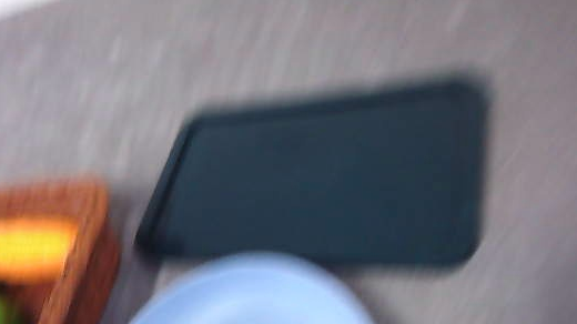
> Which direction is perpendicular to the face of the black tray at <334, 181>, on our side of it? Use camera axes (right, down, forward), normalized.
x=-0.41, y=-0.60, z=-0.69
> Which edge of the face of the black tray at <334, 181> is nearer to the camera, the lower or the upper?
The lower edge.
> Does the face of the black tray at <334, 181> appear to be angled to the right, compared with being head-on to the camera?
Nope.
